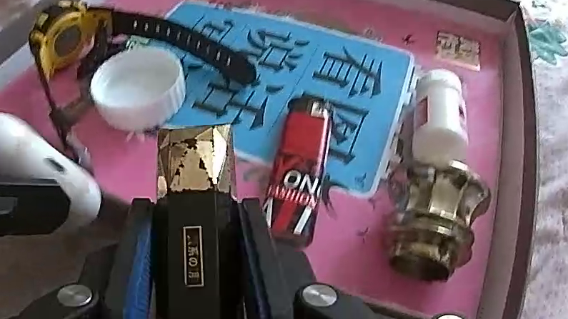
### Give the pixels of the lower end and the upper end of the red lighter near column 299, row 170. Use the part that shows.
column 284, row 243 and column 312, row 96

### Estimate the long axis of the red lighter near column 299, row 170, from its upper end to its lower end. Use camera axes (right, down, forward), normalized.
x=-0.17, y=0.77, z=-0.62

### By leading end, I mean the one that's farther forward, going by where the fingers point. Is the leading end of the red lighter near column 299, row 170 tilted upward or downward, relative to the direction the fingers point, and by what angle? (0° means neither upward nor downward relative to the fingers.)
31° upward.

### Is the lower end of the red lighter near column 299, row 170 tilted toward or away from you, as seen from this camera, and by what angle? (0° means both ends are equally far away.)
38° toward me.

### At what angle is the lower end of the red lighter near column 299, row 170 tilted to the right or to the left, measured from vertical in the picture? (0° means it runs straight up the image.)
11° to the left.

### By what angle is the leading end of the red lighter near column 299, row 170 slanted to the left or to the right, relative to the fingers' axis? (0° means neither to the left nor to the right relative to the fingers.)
20° to the right.

